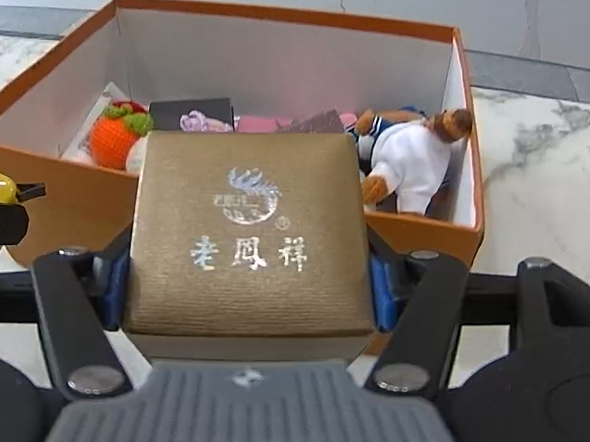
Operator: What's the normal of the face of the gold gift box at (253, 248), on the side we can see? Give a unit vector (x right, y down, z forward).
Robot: (0.07, -0.45, -0.89)
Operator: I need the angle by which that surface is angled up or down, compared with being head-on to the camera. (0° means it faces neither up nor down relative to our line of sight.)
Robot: 24 degrees up
